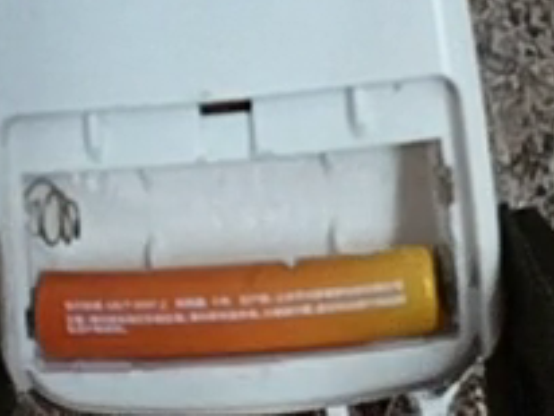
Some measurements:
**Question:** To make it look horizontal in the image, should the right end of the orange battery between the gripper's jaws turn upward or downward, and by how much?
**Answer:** turn it 5 degrees down

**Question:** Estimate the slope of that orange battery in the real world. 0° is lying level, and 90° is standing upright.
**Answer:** 6 degrees

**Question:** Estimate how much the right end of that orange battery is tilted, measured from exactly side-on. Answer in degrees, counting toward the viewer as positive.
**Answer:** 5

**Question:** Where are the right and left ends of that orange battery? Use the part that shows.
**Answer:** <439, 286> and <33, 322>

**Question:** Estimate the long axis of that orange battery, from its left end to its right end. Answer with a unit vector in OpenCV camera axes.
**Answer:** (0.99, -0.11, -0.03)

